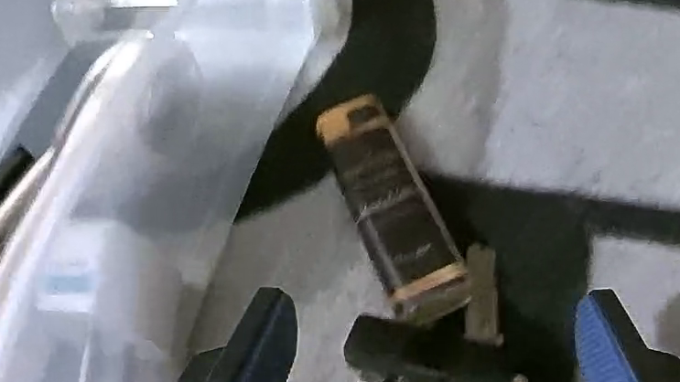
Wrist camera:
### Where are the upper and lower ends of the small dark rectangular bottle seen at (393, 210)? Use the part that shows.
(346, 102) and (441, 317)

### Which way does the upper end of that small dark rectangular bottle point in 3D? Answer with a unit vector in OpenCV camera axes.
[-0.28, -0.75, 0.60]

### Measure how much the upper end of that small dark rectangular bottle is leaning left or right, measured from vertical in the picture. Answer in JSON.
{"direction": "left", "degrees": 24}

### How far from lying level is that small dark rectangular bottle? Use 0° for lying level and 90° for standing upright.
1°

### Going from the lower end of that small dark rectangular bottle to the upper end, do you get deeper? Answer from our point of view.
yes

